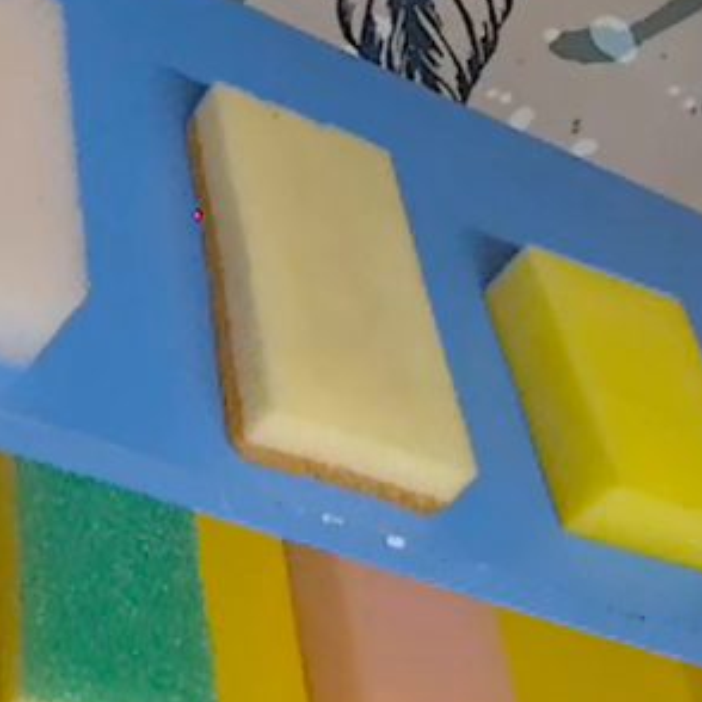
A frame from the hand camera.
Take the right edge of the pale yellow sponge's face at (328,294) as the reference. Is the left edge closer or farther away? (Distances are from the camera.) Closer.
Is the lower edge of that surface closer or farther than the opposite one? Closer.
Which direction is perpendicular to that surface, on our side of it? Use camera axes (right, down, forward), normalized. [0.58, -0.57, -0.58]
